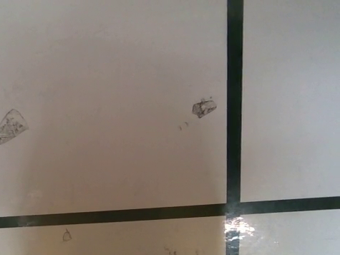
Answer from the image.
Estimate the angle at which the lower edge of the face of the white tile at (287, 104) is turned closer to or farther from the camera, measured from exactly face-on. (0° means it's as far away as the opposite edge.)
Farther from the camera by 4°.
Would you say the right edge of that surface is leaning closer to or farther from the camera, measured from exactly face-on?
Farther from the camera.
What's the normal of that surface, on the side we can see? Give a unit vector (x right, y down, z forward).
(0.11, 0.12, -0.99)
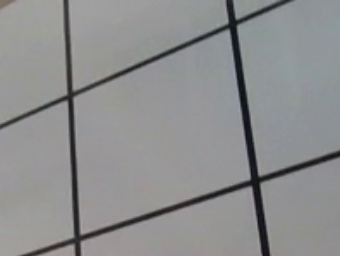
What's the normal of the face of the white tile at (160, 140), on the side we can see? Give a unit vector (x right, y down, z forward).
(-0.37, -0.56, -0.74)
